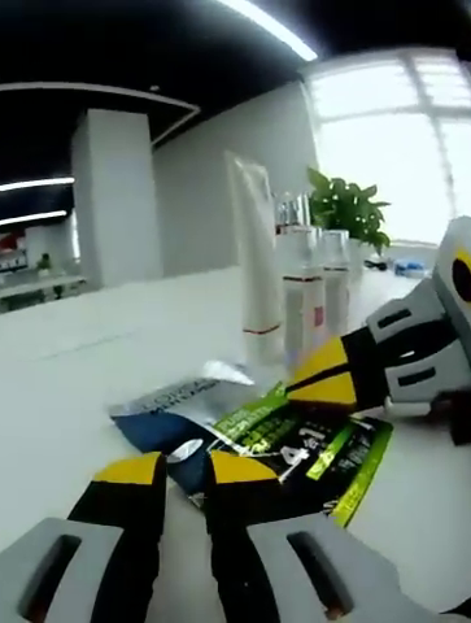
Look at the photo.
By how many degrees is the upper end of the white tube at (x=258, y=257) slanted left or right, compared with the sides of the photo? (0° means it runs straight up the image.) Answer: 6 degrees left
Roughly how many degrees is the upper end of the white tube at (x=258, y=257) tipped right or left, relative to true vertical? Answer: 2 degrees left
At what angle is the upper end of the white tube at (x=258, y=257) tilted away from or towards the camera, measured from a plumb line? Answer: 2 degrees away
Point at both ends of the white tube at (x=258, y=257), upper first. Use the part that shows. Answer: (x=243, y=150) and (x=264, y=365)
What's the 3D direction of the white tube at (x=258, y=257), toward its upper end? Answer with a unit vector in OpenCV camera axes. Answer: (-0.08, -0.98, -0.21)
